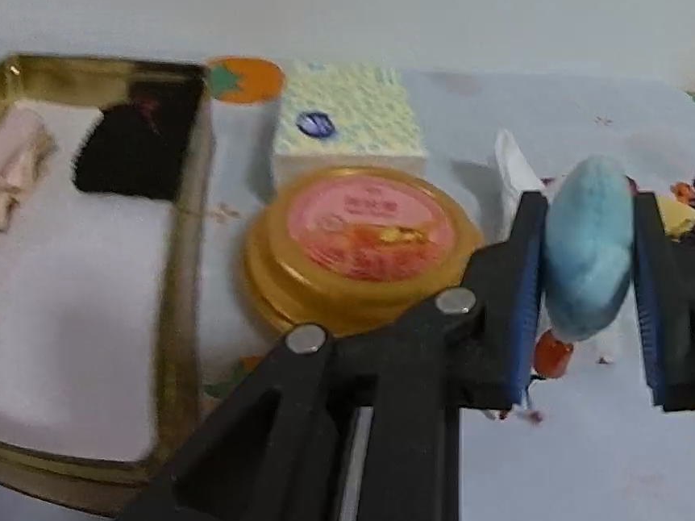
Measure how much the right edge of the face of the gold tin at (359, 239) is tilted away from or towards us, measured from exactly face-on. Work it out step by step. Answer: Normal (right, down, forward): [0.02, -0.73, -0.68]
Result: Away from us by 4 degrees.
